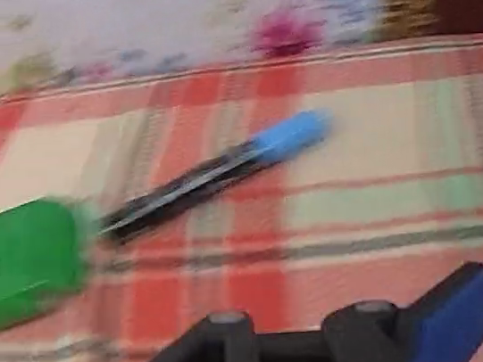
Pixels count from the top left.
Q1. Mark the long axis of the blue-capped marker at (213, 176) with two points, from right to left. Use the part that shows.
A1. (328, 118) and (102, 236)

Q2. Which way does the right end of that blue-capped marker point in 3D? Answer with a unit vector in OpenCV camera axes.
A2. (0.88, -0.44, 0.18)

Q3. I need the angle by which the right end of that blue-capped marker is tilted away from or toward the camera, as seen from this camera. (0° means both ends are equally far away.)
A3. 8 degrees away

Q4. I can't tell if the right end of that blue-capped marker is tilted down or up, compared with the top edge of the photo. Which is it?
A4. up

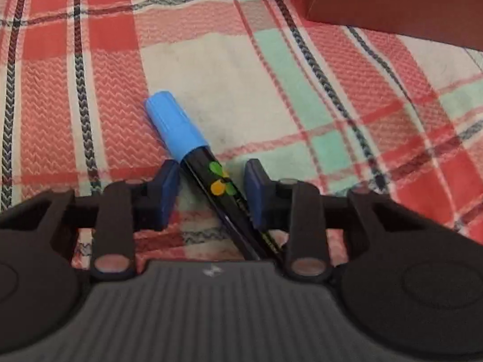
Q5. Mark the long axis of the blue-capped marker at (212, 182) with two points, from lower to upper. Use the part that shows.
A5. (271, 268) and (154, 94)

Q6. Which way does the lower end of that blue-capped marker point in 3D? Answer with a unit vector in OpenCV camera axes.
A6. (0.55, 0.77, -0.31)

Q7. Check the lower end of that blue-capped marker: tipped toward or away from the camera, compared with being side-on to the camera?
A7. toward

